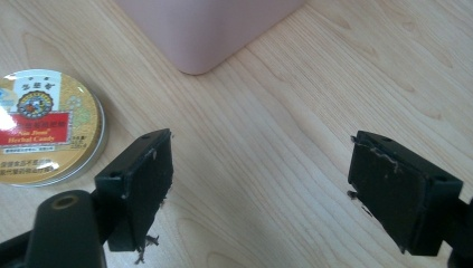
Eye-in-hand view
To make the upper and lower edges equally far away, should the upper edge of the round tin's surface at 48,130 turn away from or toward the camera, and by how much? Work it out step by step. Normal (right, down, forward): x=0.17, y=-0.28, z=-0.95
Result: turn it toward the camera by 19°
